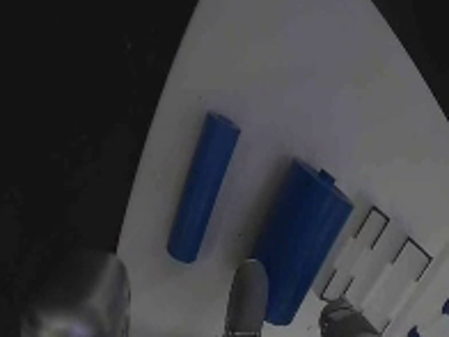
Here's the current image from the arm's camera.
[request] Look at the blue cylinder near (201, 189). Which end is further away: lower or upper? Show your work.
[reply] Ends: upper (226, 118); lower (178, 260)
Axis, lower to upper (right, down, forward): [0.40, -0.90, -0.17]
Result: Lower.
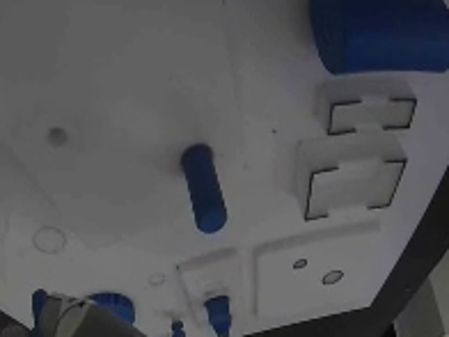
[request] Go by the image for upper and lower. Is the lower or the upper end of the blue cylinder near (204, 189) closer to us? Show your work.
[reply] Ends: lower (215, 232); upper (193, 146)
Axis, upper to lower (right, down, forward): [0.26, 0.76, -0.59]
Result: Lower.
